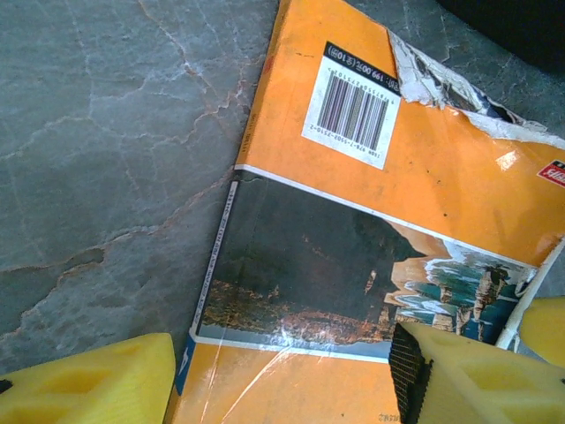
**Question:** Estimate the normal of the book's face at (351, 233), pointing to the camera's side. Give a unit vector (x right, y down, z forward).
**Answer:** (0.40, 0.06, -0.91)

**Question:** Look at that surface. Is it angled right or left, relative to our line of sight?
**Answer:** Right.

